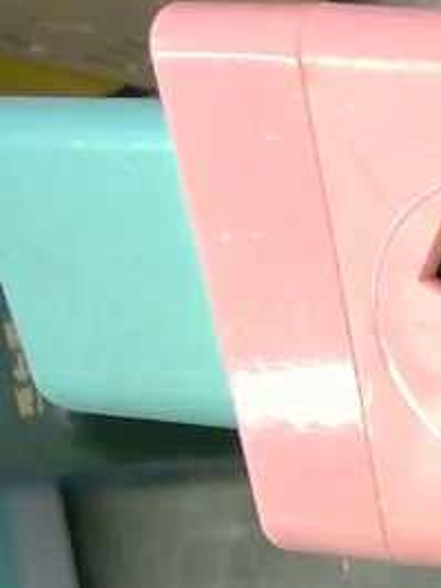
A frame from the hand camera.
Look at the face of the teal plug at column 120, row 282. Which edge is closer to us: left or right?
right

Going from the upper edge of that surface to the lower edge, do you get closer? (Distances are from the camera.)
no

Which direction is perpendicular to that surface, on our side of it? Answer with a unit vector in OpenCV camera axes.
x=-0.67, y=0.19, z=-0.72

